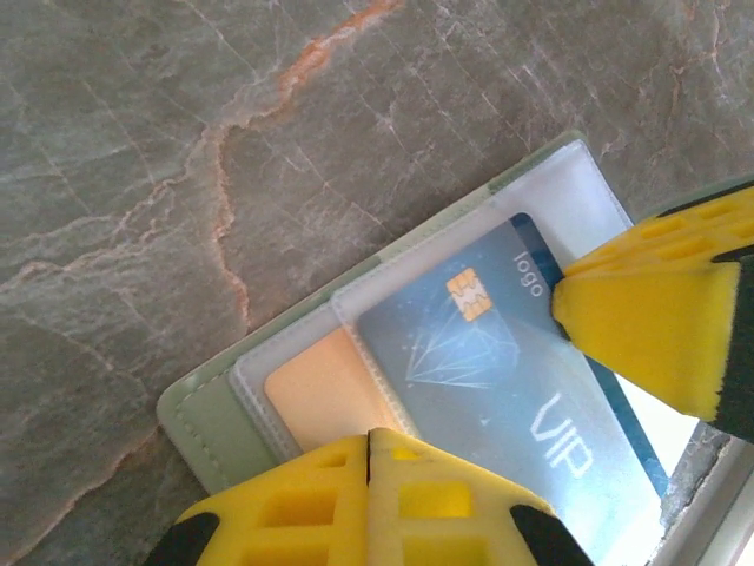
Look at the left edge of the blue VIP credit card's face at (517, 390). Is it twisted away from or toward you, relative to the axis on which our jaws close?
toward

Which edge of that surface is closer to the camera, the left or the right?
left

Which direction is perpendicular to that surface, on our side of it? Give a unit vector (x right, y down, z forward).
x=0.36, y=-0.13, z=-0.92

